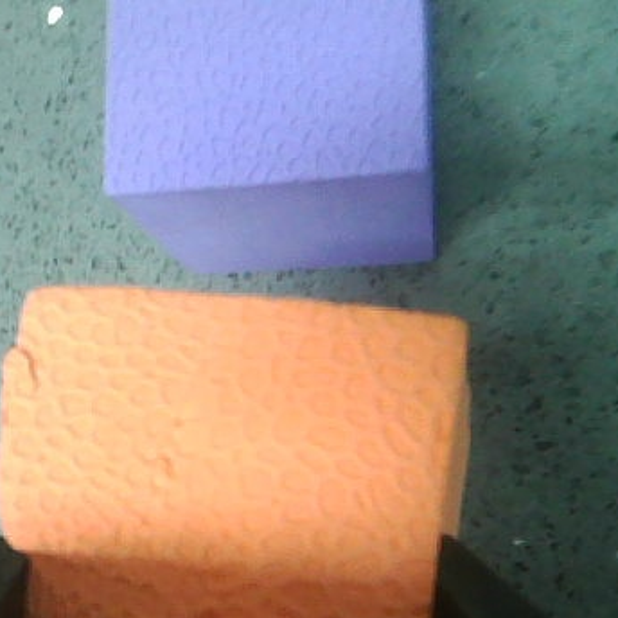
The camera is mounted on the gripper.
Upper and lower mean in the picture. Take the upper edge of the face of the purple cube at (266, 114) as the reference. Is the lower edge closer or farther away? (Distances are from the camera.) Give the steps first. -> Normal (right, down, forward): (-0.18, -0.22, -0.96)
Result: closer
